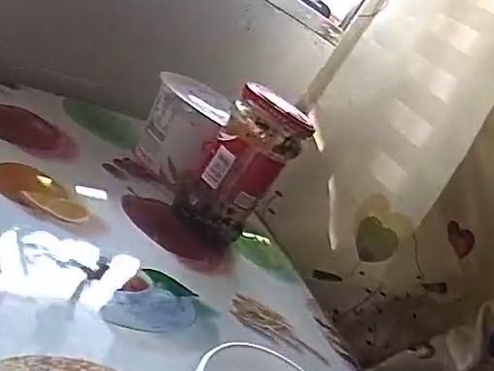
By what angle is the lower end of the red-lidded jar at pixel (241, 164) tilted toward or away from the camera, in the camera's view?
15 degrees away from the camera

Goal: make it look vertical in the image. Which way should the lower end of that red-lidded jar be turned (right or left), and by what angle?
turn it 35 degrees right

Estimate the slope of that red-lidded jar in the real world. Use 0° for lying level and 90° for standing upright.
89 degrees

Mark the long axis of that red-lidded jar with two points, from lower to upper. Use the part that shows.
(195, 229) and (286, 100)

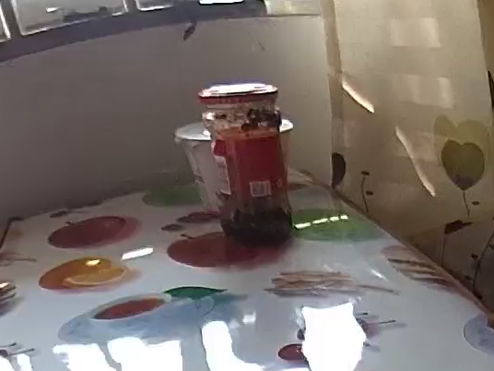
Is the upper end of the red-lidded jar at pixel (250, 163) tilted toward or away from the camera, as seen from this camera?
toward the camera

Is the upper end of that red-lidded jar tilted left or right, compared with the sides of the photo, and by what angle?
8 degrees left

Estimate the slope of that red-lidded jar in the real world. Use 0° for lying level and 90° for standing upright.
89 degrees

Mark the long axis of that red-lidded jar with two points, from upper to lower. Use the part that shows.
(236, 83) and (260, 244)

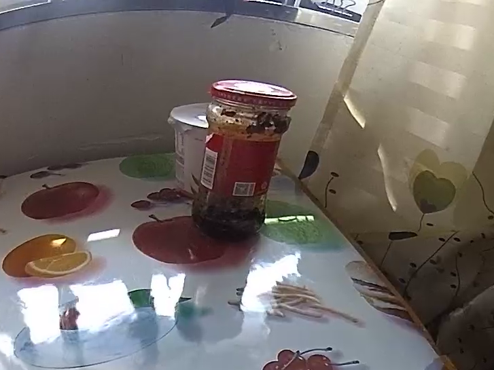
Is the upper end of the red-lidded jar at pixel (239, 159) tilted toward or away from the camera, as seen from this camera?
toward the camera

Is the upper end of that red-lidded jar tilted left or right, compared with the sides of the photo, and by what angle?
10 degrees right

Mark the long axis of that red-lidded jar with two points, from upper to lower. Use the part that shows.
(255, 81) and (226, 239)

